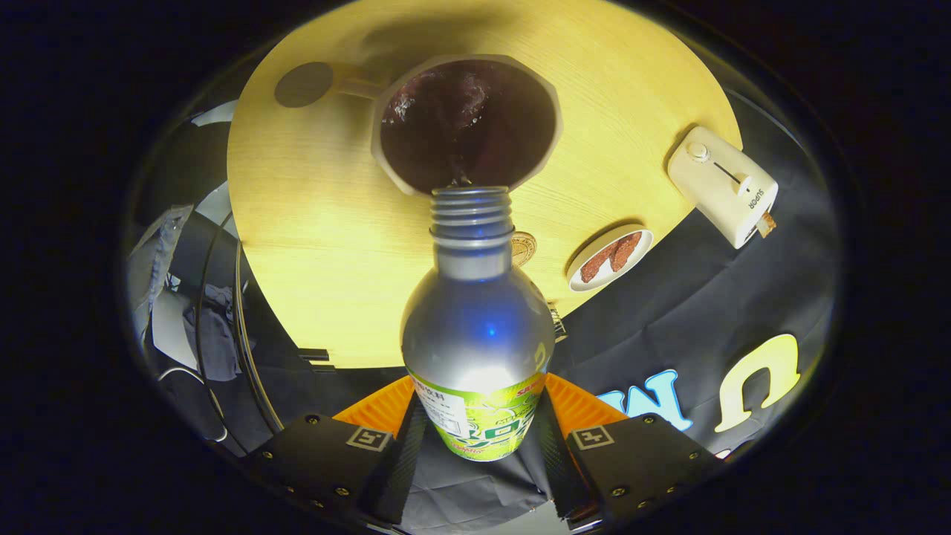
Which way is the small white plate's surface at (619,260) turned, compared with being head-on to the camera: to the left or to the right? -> right
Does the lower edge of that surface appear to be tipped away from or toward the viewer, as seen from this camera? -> away
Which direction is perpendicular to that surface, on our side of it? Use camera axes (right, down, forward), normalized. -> [0.27, 0.73, -0.62]
